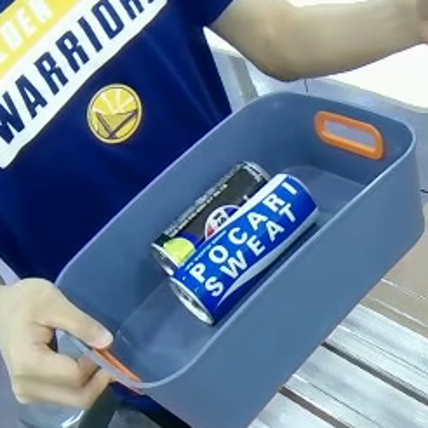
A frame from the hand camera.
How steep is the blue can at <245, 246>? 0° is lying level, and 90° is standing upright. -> 2 deg
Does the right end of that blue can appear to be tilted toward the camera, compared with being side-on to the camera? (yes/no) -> no
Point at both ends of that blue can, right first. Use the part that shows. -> <306, 188> and <186, 306>
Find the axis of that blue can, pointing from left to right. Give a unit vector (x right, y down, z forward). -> x=0.70, y=-0.66, z=0.25
